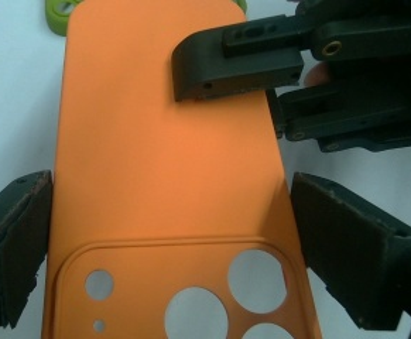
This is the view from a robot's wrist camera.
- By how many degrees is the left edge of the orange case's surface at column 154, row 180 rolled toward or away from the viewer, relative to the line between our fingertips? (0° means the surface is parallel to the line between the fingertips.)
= 2 deg toward the viewer
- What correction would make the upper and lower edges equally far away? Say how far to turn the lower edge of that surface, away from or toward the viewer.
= Turn it 22 deg away from the viewer
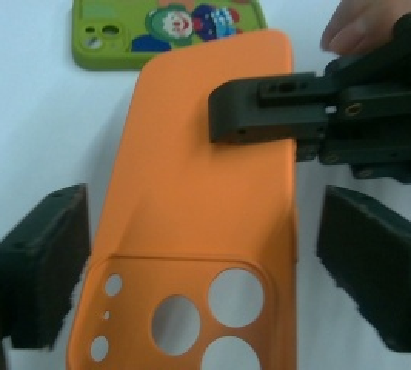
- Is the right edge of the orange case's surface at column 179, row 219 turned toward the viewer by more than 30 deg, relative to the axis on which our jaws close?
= No
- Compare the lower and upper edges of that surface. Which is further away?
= The upper edge
